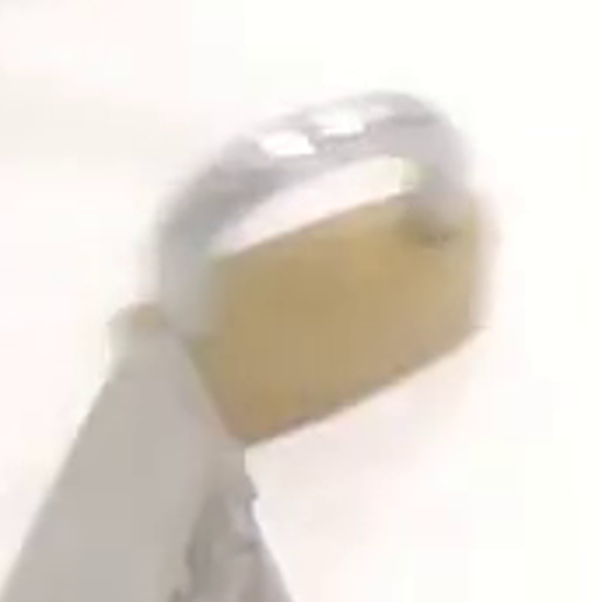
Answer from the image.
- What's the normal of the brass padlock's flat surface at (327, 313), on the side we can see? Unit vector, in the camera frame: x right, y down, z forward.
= x=0.44, y=0.71, z=-0.55
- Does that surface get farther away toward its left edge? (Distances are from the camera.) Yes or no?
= No
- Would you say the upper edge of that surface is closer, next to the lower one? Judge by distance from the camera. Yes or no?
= Yes
